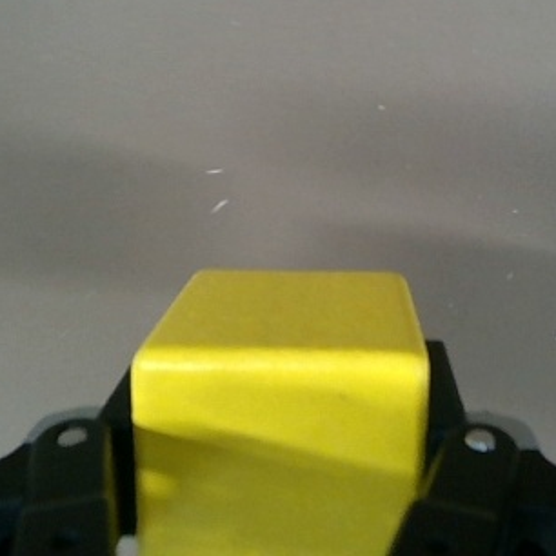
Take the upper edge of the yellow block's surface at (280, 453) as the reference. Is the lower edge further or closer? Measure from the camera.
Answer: Further.
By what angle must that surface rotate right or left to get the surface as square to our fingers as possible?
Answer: Turn it left by 1°.
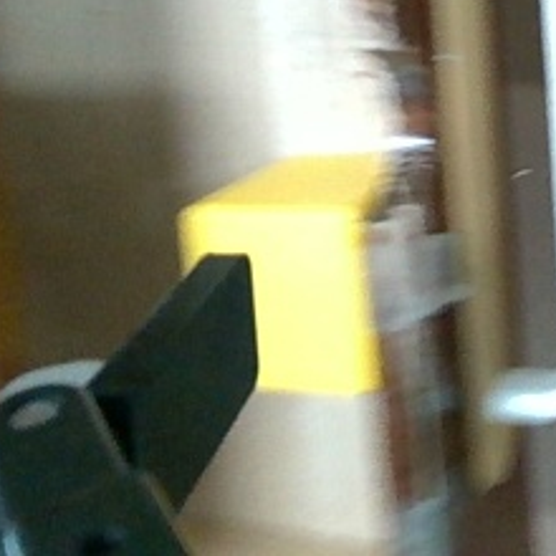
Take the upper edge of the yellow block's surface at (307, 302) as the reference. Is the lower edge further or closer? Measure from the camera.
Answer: Further.
